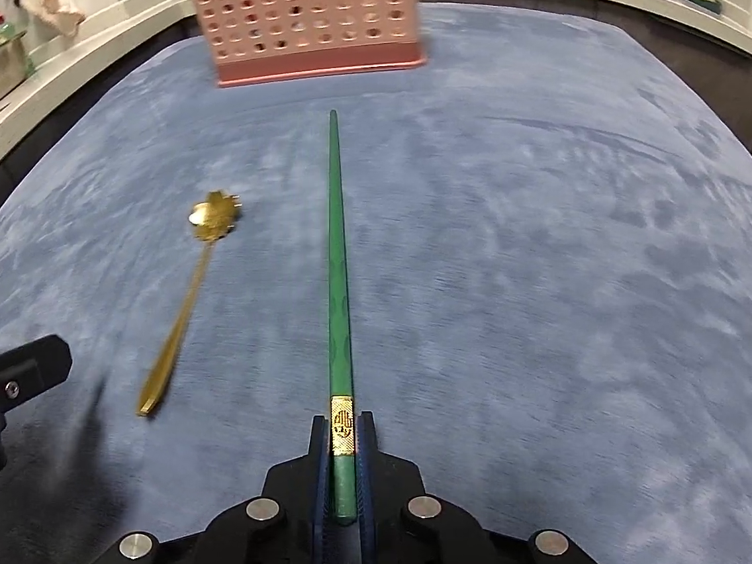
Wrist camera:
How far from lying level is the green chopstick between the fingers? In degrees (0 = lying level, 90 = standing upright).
2°
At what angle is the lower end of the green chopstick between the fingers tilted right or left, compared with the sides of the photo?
2° right
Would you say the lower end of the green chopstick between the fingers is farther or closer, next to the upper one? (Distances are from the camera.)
closer
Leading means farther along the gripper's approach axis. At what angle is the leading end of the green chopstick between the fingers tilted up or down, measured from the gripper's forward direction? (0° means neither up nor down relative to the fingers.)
39° up
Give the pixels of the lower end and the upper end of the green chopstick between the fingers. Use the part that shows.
345,523 and 333,110
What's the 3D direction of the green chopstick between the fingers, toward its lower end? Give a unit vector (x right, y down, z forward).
(0.08, 0.74, -0.67)
